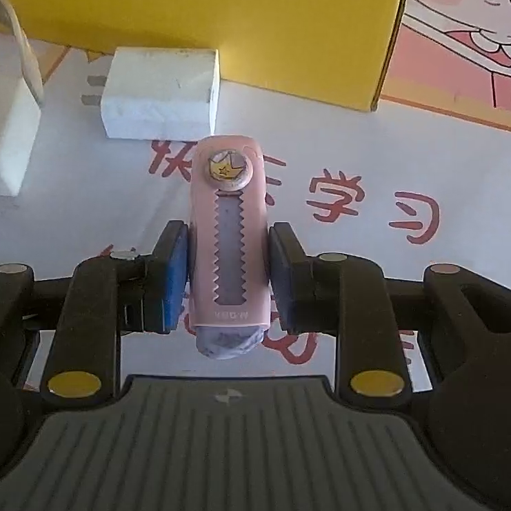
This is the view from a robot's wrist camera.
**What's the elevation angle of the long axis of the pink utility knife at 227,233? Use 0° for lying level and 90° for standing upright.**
8 deg

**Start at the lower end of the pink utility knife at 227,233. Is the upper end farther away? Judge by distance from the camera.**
yes

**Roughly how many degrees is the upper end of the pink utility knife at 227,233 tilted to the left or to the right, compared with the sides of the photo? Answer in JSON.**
{"direction": "none", "degrees": 0}

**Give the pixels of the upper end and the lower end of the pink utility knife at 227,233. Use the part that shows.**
228,136 and 226,330

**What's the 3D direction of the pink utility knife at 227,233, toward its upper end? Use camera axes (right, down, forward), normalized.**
x=-0.01, y=-0.96, z=0.26

